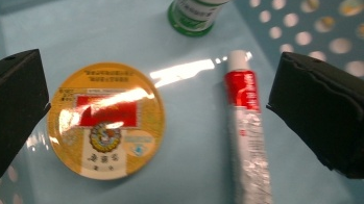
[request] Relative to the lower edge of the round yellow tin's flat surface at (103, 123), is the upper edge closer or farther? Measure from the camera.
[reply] Farther
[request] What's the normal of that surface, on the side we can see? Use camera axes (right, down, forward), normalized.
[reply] [0.23, -0.24, -0.94]
